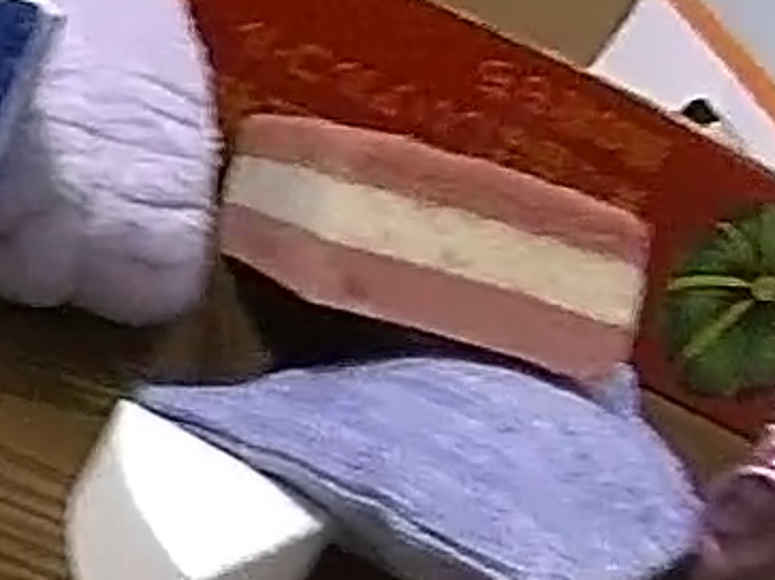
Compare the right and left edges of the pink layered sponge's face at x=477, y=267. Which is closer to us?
the left edge
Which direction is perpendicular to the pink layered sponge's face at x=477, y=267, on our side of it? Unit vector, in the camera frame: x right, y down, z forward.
[0.30, 0.06, -0.95]
